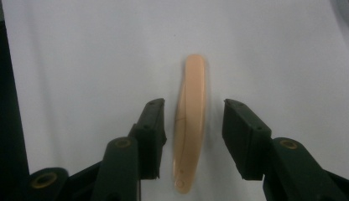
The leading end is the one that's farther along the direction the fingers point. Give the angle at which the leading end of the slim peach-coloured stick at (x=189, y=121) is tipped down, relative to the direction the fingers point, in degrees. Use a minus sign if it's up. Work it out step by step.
Ends: upper (x=196, y=54); lower (x=181, y=193)
Axis, lower to upper (right, down, forward): x=0.11, y=-0.99, z=0.07
Fingers: x=0.01, y=-0.31, z=0.95
Result: -68
